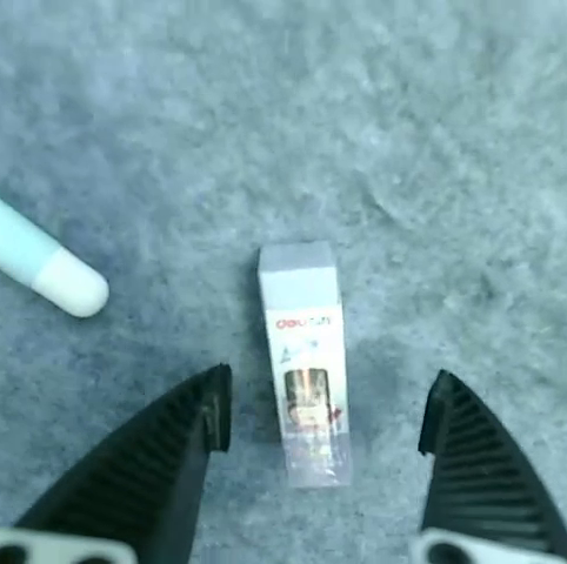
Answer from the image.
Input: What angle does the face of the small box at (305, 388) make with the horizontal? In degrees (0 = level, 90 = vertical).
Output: 3°
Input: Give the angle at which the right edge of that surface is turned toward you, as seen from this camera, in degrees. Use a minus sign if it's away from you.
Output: 0
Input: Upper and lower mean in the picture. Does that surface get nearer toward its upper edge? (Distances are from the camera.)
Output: yes
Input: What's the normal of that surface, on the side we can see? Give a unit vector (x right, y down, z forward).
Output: [-0.03, 0.47, -0.88]
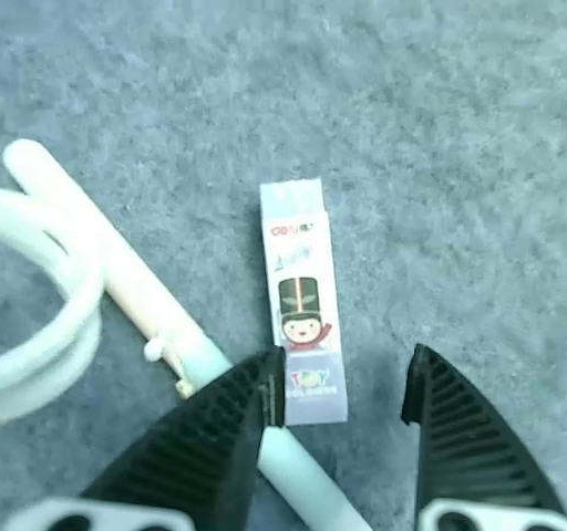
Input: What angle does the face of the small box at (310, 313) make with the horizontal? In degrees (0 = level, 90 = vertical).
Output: 3°
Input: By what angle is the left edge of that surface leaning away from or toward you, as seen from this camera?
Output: 3° away
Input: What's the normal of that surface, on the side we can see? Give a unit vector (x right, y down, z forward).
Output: [-0.11, 0.01, -0.99]
